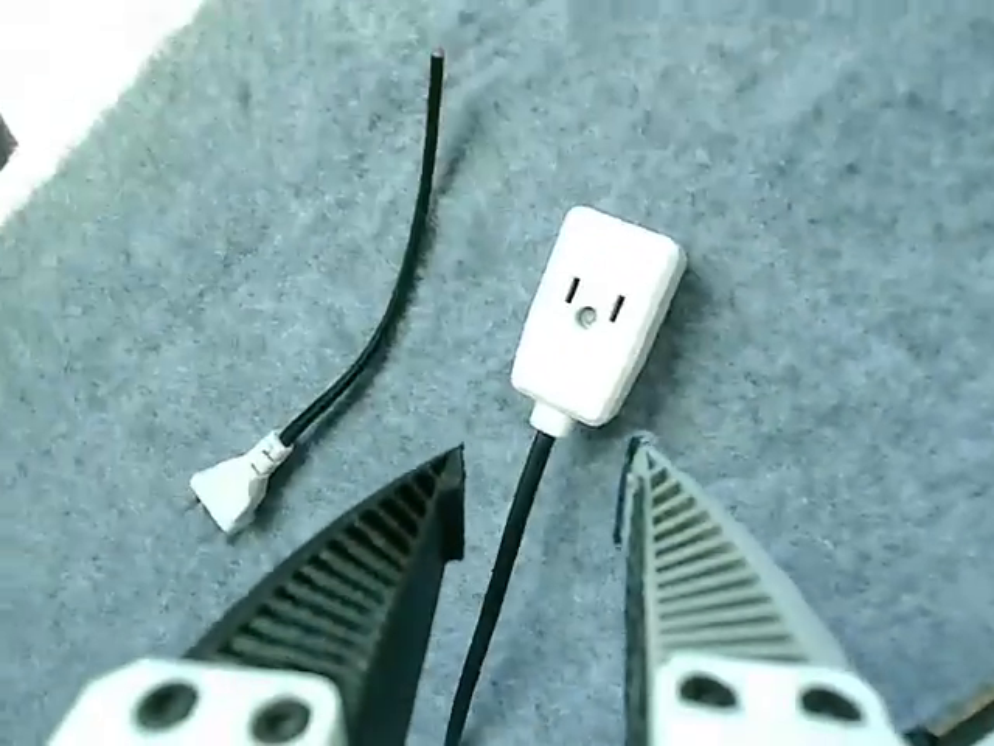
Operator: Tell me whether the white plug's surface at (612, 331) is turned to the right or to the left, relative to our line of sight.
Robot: To the left
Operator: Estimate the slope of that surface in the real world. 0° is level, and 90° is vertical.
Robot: 5°
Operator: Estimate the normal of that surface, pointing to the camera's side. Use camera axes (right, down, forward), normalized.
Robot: x=-0.38, y=0.09, z=-0.92
